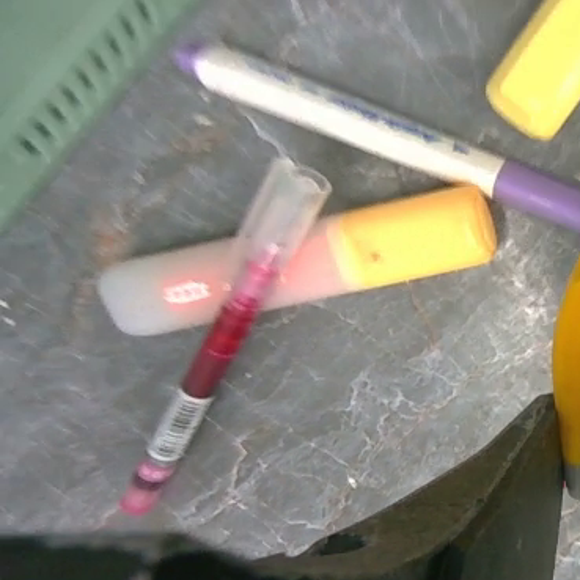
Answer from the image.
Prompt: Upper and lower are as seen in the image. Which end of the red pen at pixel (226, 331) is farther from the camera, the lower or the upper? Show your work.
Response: Ends: upper (308, 168); lower (134, 514)
Axis, lower to upper (right, down, forward): [0.36, -0.75, -0.56]
Result: Lower.

